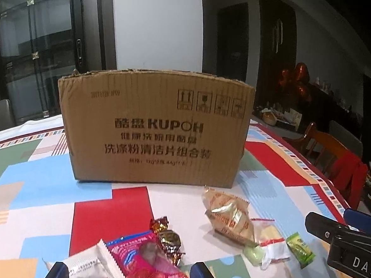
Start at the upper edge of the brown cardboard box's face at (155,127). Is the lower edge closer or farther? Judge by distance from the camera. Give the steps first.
Normal (right, down, forward): (0.12, 0.39, -0.91)
Result: farther
